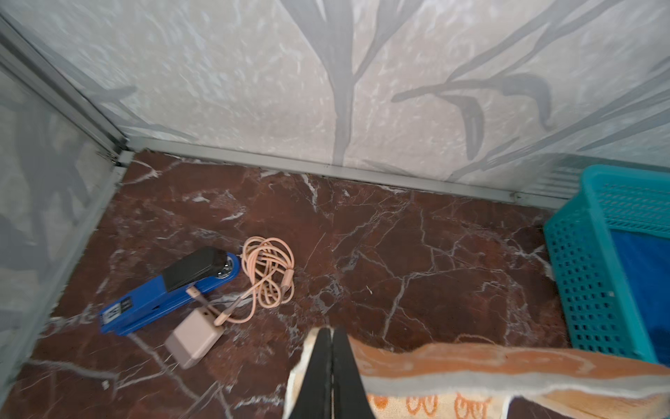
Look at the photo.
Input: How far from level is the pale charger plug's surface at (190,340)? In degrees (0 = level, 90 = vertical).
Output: 6 deg
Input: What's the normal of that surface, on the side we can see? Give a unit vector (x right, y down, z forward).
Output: [0.04, -0.31, -0.95]
